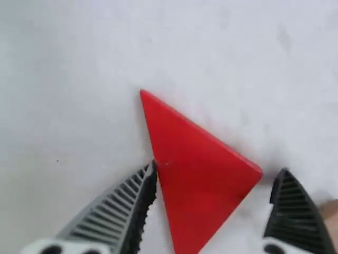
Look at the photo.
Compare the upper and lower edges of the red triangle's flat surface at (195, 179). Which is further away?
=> lower
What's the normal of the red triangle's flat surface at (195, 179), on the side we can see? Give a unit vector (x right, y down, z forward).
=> [-0.17, 0.26, -0.95]
